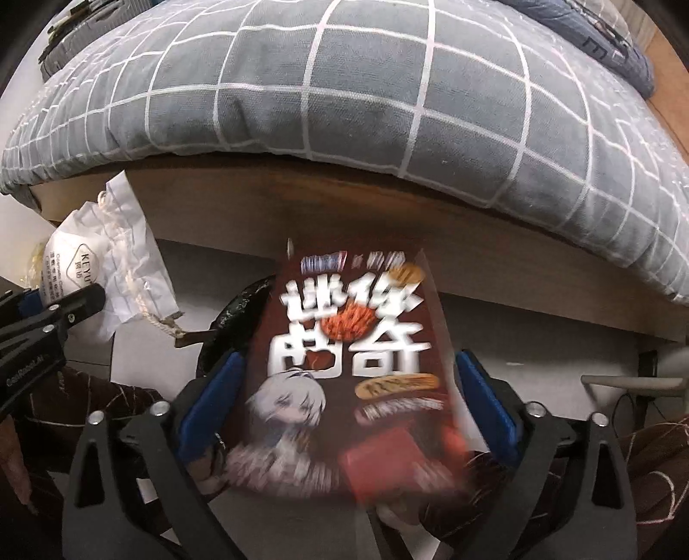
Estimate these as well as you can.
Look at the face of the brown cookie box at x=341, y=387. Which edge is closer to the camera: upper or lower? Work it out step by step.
Normal (right, down, forward): [-0.08, -0.72, -0.69]
Result: Lower.
